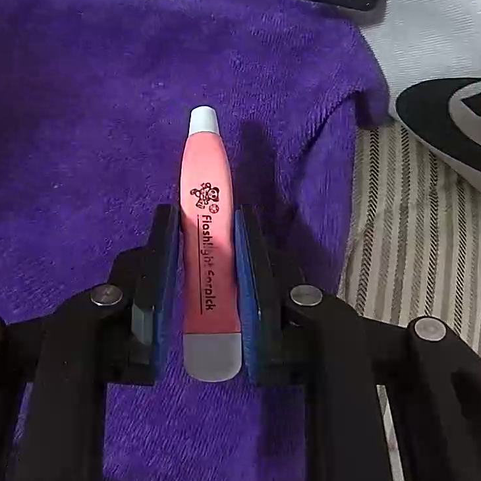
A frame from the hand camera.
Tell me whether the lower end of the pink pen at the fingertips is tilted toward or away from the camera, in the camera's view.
toward
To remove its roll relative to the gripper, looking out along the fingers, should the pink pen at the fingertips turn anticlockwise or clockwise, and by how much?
turn it 4° clockwise
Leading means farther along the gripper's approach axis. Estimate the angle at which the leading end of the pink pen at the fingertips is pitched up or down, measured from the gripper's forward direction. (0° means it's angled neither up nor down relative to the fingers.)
46° up
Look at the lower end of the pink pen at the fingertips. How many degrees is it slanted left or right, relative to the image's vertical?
3° right
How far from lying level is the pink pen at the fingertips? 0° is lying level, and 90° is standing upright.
1°
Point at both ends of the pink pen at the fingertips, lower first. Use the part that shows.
column 216, row 381 and column 201, row 106
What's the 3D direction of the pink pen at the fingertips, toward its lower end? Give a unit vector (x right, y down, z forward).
x=0.08, y=0.98, z=-0.19
